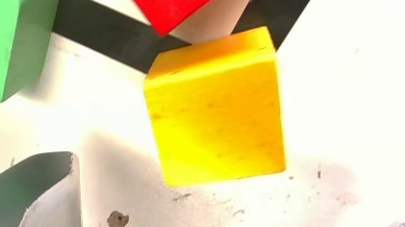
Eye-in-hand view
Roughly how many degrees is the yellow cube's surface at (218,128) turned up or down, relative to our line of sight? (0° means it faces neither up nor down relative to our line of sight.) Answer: 23° down
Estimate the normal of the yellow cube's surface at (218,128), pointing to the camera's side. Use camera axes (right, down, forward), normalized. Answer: (-0.04, 0.35, -0.94)
